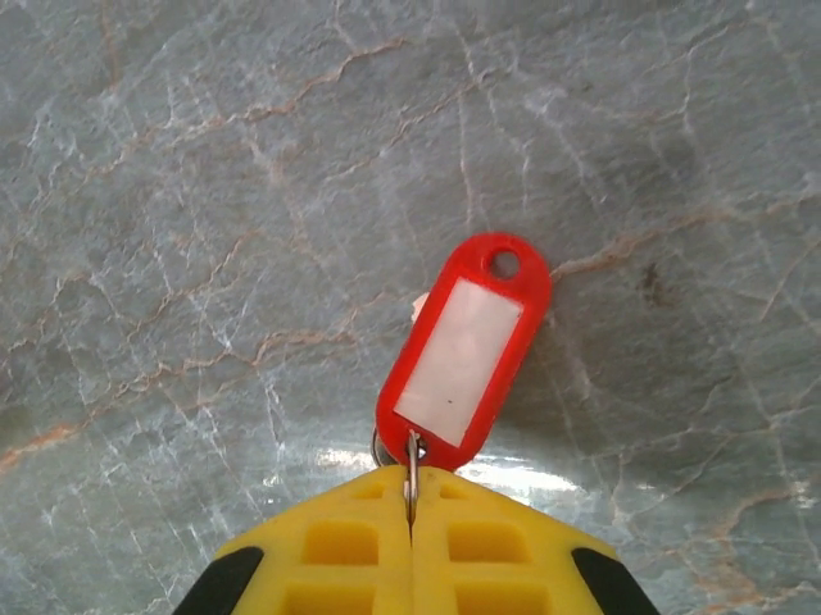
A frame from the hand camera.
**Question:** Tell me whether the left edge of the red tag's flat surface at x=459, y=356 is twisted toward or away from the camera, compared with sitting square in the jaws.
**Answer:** away

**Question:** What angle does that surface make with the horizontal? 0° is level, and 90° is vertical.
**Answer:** 15°

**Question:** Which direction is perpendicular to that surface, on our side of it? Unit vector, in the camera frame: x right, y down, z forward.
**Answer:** (-0.20, -0.01, -0.98)

